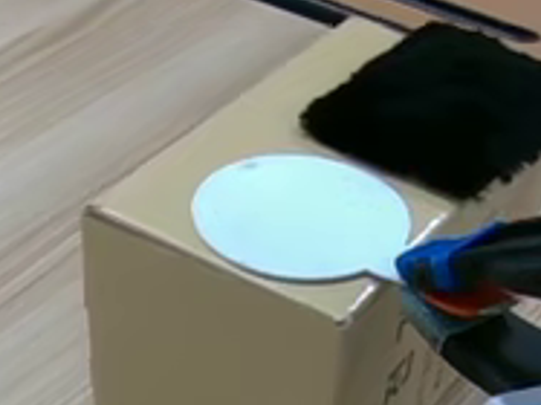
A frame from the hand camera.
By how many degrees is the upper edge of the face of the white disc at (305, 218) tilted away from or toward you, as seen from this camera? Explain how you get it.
Normal (right, down, forward): x=0.04, y=-0.84, z=-0.54
Result: away from me by 56 deg

